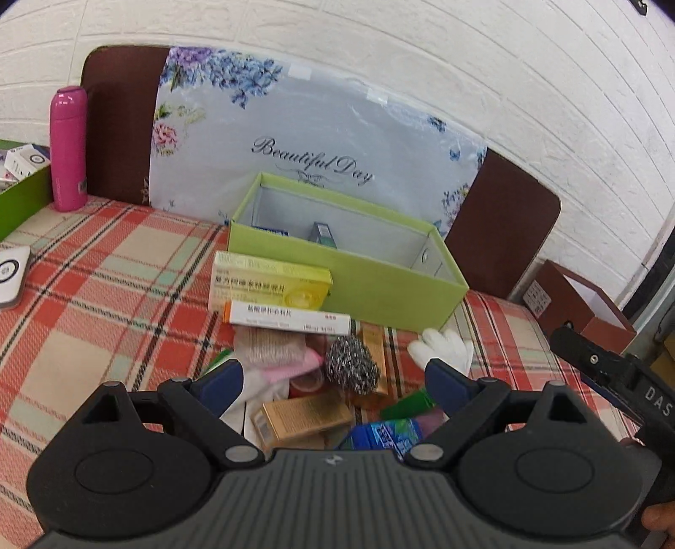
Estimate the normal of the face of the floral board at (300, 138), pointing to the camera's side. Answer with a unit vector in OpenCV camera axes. [0.06, 0.57, -0.82]
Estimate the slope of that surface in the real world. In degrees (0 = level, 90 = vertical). 88°
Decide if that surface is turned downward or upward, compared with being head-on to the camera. down
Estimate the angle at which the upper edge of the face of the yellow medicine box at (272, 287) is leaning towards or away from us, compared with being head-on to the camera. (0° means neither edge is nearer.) 39° towards
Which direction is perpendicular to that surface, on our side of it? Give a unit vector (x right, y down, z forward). [0.18, 0.59, -0.79]
